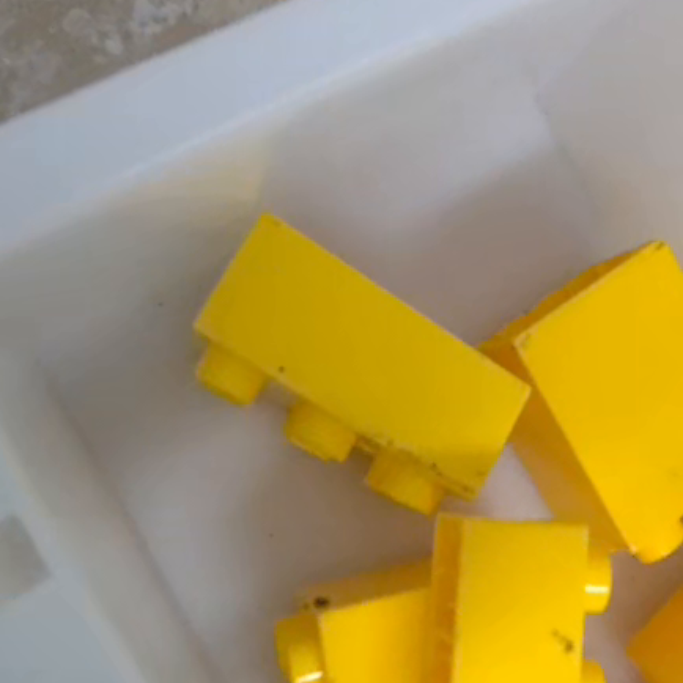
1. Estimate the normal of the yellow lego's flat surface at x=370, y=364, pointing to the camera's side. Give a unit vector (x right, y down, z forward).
(0.13, -0.08, -0.99)
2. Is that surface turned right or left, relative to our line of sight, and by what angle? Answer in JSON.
{"direction": "right", "degrees": 9}
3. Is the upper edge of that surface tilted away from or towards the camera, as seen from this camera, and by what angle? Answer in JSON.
{"direction": "away", "degrees": 4}
